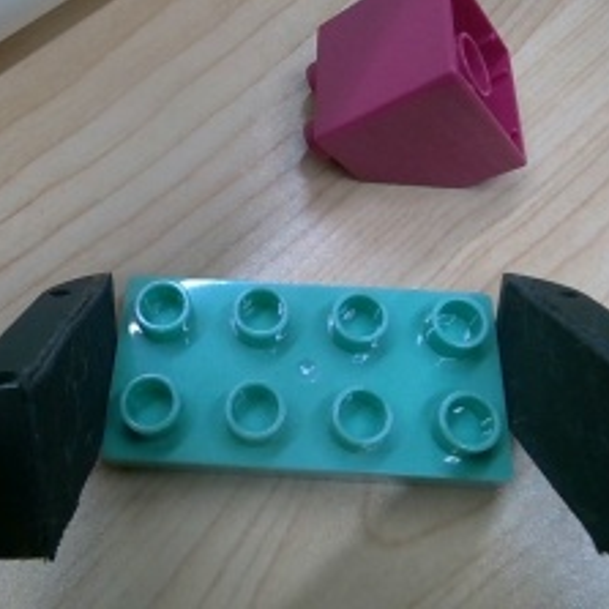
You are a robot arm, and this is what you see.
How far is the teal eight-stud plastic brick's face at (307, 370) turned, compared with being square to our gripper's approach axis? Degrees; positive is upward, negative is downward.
44
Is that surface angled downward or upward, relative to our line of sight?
up
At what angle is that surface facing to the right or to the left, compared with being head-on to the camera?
7 degrees right
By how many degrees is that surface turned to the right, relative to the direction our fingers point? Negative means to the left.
1
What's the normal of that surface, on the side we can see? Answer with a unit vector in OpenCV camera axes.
(0.10, -0.42, -0.90)
